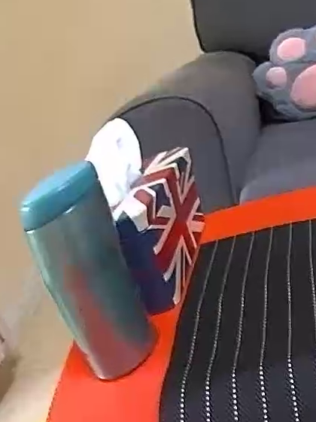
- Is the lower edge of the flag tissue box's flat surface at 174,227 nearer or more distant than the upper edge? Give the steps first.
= Normal (right, down, forward): (0.91, -0.22, -0.36)
Result: nearer
